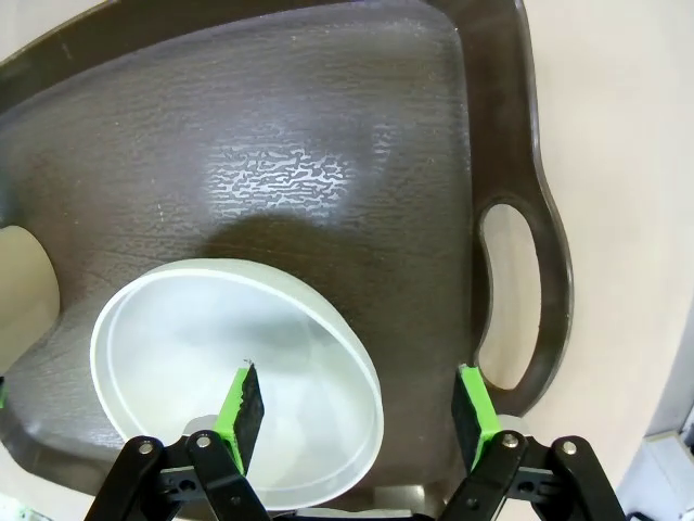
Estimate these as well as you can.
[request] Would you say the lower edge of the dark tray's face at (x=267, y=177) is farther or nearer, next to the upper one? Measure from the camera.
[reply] Farther.
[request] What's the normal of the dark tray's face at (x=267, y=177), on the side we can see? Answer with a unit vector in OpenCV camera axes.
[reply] [-0.05, 0.35, -0.94]
